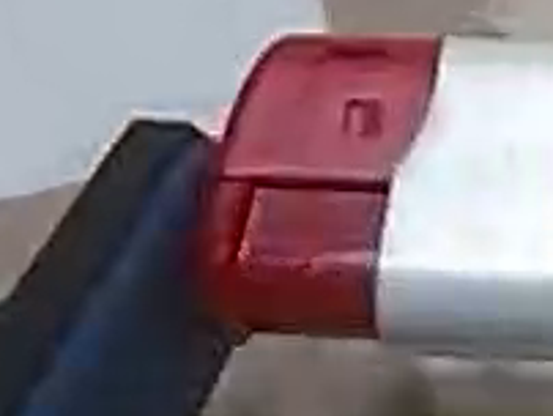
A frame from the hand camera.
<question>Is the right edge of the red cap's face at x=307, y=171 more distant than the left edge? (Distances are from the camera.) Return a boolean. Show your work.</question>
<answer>Normal (right, down, forward): [-0.18, -0.45, -0.87]
Result: false</answer>
